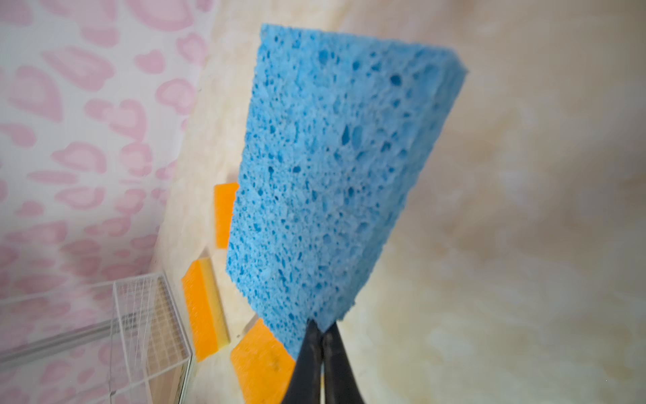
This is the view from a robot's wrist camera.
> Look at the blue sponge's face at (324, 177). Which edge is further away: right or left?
the left edge
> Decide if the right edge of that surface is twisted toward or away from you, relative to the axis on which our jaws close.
toward me
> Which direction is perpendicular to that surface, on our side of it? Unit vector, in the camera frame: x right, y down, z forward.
x=-0.66, y=0.10, z=-0.75
